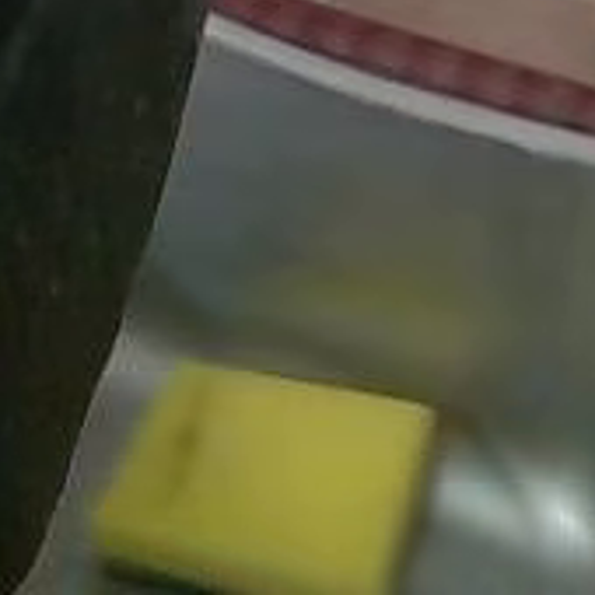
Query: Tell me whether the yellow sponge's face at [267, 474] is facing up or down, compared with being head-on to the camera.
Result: up
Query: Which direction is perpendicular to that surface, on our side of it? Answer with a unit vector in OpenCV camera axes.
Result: (-0.09, -0.61, -0.79)
